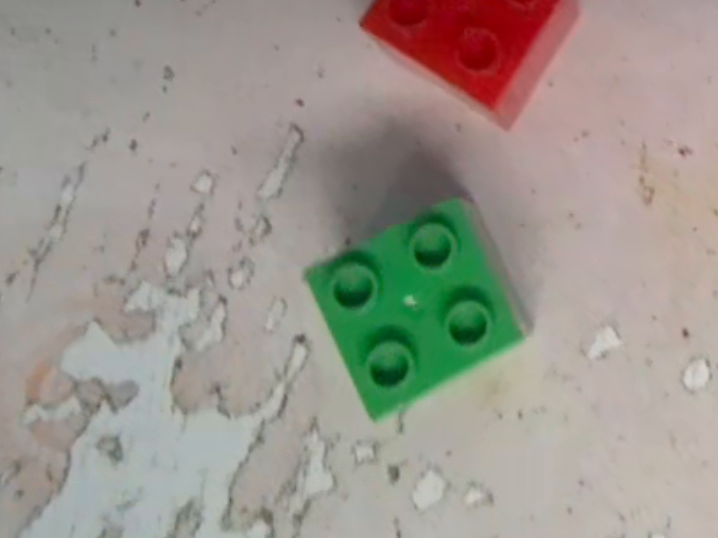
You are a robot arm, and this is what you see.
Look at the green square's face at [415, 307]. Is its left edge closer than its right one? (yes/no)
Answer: no
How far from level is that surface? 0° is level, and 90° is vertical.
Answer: 2 degrees
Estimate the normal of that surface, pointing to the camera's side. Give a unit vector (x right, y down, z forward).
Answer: [-0.22, 0.00, -0.98]
